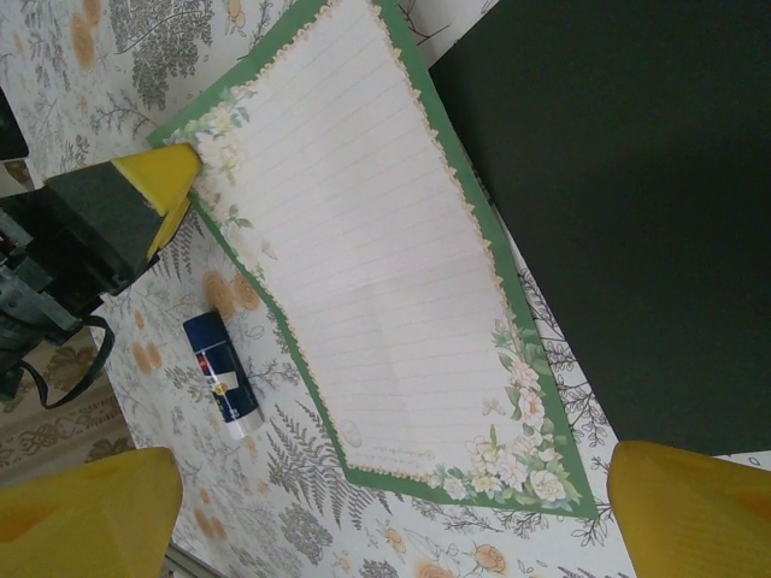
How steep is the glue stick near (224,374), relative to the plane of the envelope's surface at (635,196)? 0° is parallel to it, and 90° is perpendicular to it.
1 deg
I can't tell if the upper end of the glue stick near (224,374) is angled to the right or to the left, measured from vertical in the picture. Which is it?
left
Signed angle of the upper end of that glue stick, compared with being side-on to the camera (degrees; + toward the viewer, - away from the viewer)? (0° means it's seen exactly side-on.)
4
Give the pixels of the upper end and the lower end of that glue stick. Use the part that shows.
(198,316) and (250,433)
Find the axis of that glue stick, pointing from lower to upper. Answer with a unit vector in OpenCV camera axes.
[-0.39, -0.92, -0.04]
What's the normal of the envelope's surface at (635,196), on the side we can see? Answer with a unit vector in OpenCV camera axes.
[-0.64, 0.29, -0.71]
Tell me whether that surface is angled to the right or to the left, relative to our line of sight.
left
